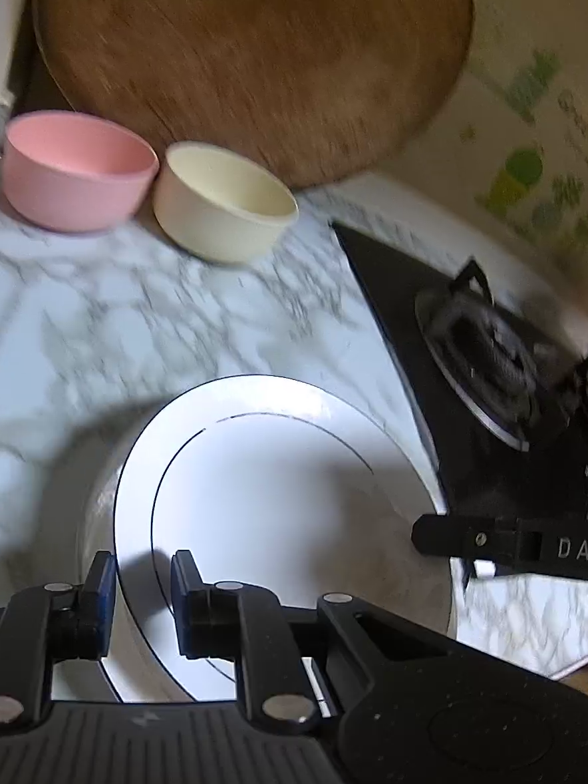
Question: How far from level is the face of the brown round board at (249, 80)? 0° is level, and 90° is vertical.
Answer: 87°

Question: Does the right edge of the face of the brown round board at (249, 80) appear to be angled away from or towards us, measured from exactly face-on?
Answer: away

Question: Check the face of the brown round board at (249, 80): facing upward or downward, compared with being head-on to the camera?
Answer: down

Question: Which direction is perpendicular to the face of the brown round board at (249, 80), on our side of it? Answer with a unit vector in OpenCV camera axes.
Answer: (0.26, 0.84, -0.48)

